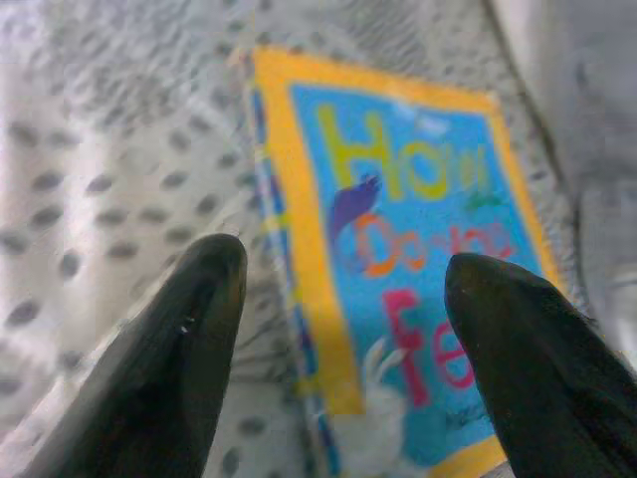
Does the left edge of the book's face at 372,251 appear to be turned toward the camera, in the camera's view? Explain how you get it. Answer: Normal (right, down, forward): [0.44, -0.33, -0.84]
Result: yes
